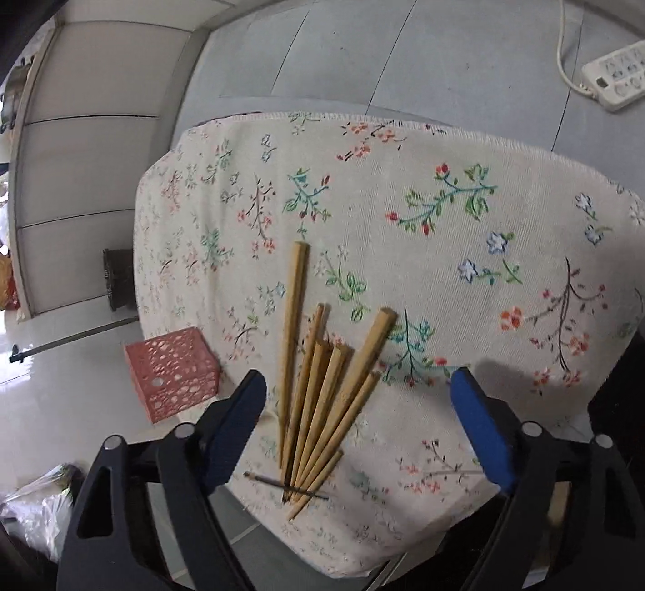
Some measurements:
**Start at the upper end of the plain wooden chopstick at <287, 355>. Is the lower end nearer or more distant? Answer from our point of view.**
more distant

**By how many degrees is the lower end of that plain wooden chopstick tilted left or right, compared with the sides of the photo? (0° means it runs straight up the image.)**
5° left

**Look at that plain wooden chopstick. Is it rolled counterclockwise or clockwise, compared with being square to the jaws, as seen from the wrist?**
clockwise

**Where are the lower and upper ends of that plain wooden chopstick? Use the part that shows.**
<281, 467> and <302, 242>

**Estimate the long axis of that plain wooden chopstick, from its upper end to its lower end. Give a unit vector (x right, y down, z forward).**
(-0.16, 0.91, 0.38)

